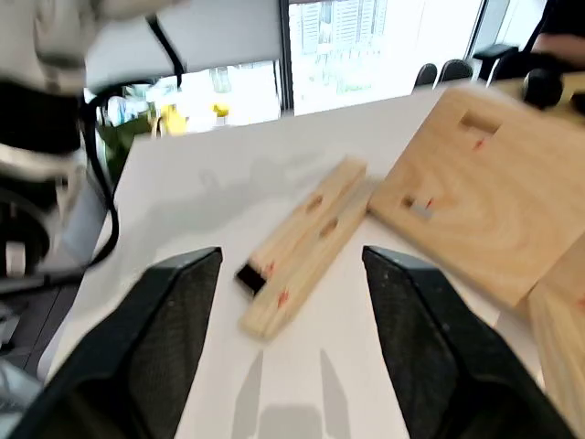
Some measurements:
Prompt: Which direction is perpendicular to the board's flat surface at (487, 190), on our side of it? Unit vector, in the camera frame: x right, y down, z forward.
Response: (-0.64, -0.04, -0.76)

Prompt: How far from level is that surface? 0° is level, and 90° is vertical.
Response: 53 degrees

